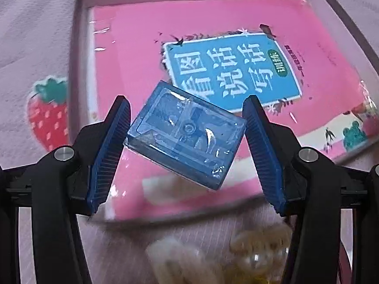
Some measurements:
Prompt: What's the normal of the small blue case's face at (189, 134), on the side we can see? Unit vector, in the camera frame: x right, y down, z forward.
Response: x=0.10, y=-0.25, z=-0.96

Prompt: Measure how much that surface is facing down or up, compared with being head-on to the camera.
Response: 16 degrees up

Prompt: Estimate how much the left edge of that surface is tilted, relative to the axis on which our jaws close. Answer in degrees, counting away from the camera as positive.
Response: -4

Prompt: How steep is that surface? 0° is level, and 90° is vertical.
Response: 6 degrees

